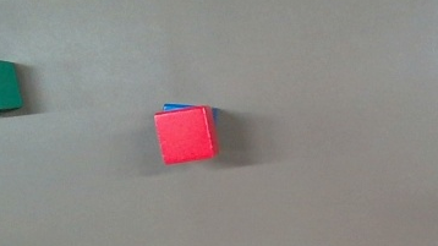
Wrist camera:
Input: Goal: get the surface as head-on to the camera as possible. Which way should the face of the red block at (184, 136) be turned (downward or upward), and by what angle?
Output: Turn it 6 degrees up.
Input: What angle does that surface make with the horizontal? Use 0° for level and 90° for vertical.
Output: 4 degrees.
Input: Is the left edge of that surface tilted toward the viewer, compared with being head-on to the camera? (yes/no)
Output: No.
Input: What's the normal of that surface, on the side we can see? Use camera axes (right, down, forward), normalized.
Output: (-0.15, 0.08, -0.99)
